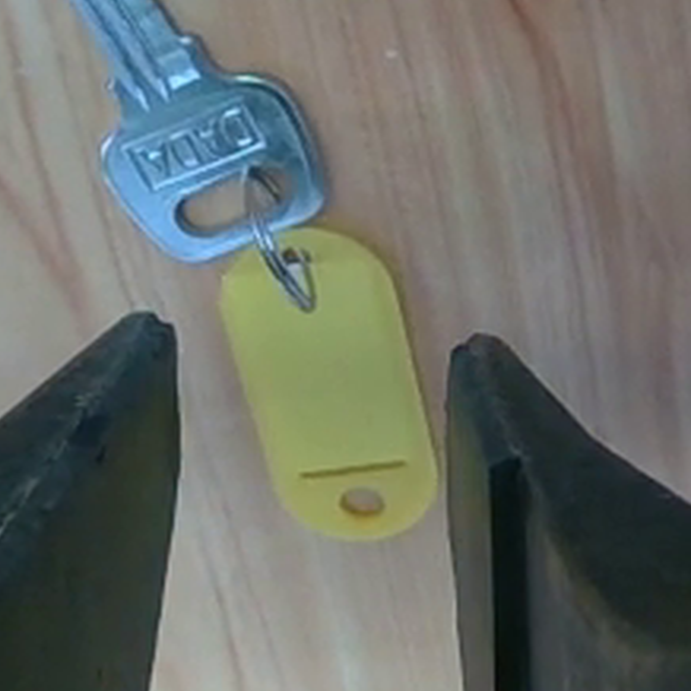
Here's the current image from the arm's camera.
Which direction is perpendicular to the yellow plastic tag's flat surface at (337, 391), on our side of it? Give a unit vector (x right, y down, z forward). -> [-0.07, 0.57, -0.82]
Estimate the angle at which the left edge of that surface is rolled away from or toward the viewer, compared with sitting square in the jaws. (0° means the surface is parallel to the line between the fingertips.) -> away by 3°
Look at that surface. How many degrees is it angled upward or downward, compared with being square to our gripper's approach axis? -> up by 22°
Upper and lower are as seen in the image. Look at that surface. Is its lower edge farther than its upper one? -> yes
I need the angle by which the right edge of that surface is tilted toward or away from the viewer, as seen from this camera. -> toward by 6°
